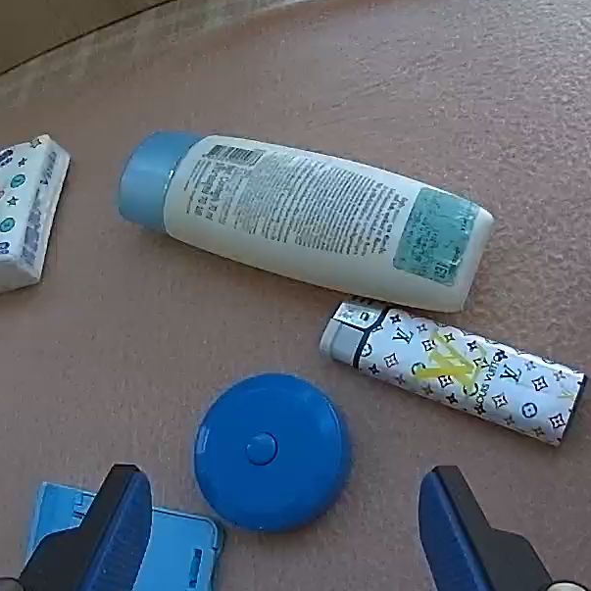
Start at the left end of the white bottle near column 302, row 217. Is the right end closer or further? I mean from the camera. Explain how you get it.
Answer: Ends: right column 481, row 269; left column 122, row 172
Axis, left to right (right, down, forward): (0.85, 0.29, -0.43)
Result: Closer
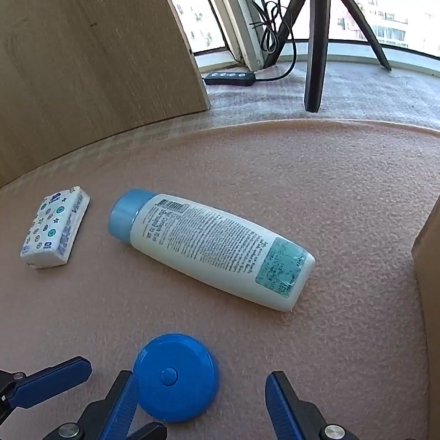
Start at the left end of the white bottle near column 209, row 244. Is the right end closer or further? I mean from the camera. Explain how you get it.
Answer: Ends: right column 302, row 289; left column 113, row 205
Axis, left to right (right, down, forward): (0.83, 0.33, -0.45)
Result: Closer
